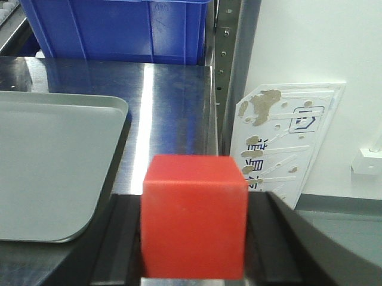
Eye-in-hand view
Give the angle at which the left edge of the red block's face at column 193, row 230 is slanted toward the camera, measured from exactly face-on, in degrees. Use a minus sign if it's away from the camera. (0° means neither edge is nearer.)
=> 5
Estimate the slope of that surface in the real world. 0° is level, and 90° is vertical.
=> 61°
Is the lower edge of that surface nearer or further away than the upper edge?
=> Further away
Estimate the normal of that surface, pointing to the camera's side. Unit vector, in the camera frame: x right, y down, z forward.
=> (0.06, 0.23, -0.97)
